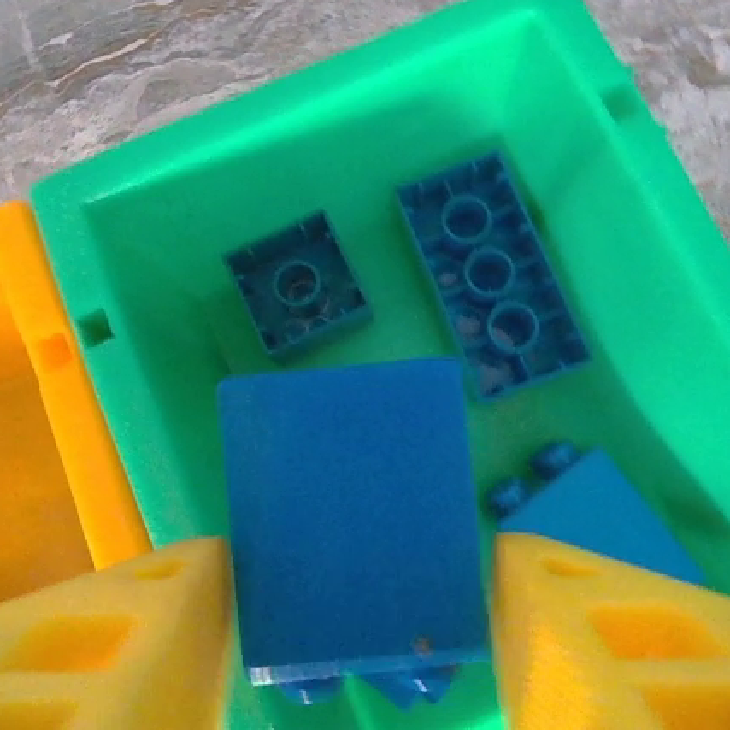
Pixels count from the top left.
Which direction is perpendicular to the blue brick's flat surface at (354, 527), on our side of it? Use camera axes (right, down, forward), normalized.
[-0.01, -0.02, -1.00]

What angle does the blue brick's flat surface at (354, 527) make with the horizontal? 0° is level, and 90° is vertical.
7 degrees

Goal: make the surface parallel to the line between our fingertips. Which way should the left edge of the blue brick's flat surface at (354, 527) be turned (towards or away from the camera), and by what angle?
turn it towards the camera by 1 degree

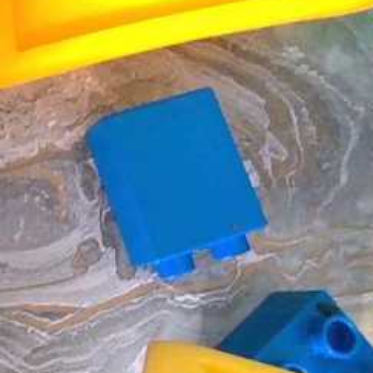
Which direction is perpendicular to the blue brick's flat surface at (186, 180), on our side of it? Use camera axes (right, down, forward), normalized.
[0.44, -0.20, -0.88]

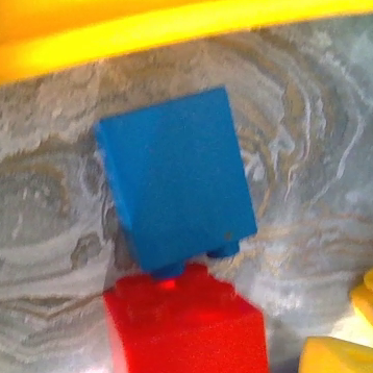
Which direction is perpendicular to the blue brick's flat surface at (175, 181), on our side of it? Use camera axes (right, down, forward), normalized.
[0.33, 0.08, -0.94]

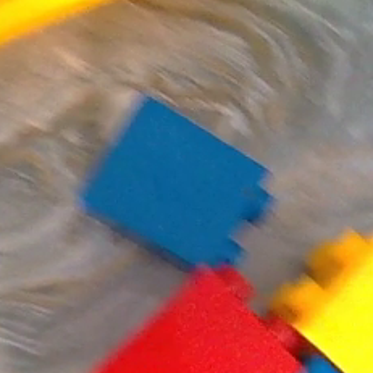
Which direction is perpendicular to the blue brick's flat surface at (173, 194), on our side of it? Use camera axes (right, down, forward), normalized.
[0.12, -0.22, -0.97]

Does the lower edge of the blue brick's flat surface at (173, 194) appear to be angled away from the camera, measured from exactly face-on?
no

